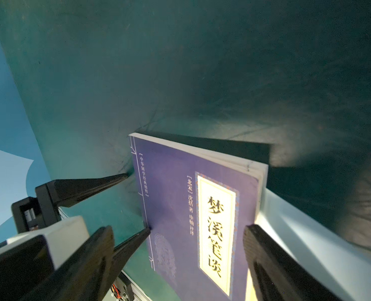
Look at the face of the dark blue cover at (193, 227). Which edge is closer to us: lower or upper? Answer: The upper edge
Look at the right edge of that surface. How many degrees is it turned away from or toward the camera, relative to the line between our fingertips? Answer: 41 degrees toward the camera
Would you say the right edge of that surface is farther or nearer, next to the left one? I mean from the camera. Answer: Nearer
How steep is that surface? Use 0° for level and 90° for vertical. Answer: 4 degrees
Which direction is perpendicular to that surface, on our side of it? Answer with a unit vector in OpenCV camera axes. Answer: [-0.61, 0.33, -0.72]
